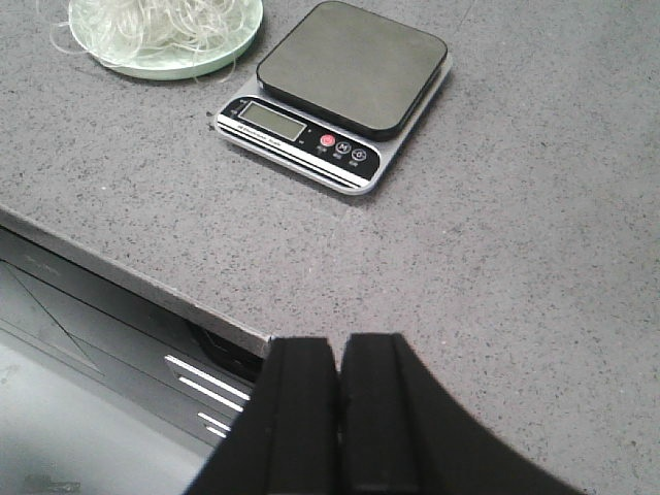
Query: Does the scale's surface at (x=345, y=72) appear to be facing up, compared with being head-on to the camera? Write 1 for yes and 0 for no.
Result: 1
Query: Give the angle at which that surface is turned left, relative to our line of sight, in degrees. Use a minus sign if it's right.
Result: -7
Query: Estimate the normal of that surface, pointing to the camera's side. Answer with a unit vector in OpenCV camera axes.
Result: x=0.06, y=-0.53, z=-0.85
